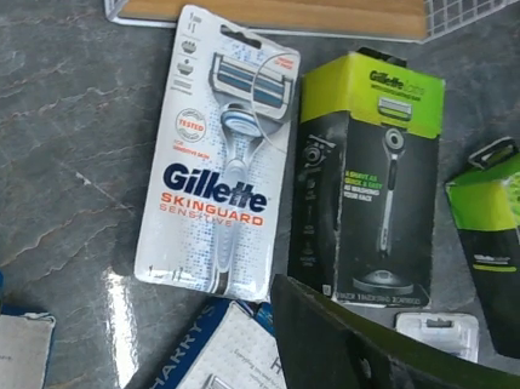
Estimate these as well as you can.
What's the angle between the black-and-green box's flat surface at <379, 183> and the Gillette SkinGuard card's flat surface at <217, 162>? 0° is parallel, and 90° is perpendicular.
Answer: 3 degrees
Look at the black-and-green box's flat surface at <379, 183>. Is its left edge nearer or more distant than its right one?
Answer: nearer
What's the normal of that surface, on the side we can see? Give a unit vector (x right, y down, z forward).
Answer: x=0.55, y=-0.07, z=-0.83
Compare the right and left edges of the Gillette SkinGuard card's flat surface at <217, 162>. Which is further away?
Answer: right
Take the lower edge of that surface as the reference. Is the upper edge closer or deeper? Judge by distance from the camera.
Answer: deeper
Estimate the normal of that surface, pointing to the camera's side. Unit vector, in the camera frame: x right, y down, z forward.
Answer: x=0.57, y=-0.11, z=-0.81
